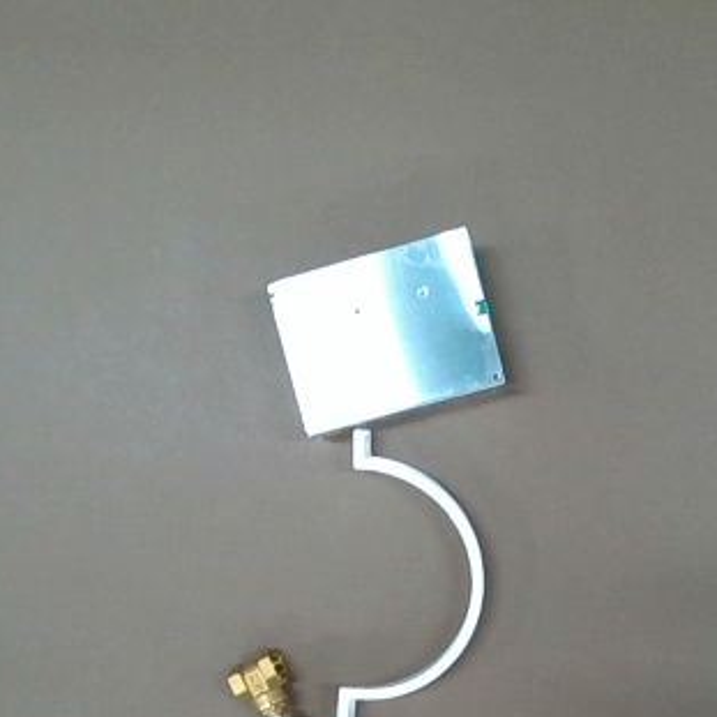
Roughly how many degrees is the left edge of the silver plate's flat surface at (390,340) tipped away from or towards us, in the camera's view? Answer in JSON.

{"direction": "away", "degrees": 7}

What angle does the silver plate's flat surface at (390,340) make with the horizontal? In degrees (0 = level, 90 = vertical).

2°.

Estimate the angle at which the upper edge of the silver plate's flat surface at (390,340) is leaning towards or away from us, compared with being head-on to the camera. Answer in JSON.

{"direction": "away", "degrees": 5}

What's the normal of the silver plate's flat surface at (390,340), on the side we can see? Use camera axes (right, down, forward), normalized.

(-0.16, -0.07, -0.98)

